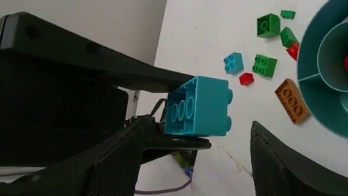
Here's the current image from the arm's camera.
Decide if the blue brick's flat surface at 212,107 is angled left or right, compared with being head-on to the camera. Right.
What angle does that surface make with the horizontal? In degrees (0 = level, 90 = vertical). 74 degrees.
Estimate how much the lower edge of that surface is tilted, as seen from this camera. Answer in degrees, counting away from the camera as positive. -7
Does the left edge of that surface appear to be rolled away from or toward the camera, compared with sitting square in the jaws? Toward.
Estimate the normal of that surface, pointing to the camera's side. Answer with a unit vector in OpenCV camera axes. x=0.20, y=-0.14, z=-0.97
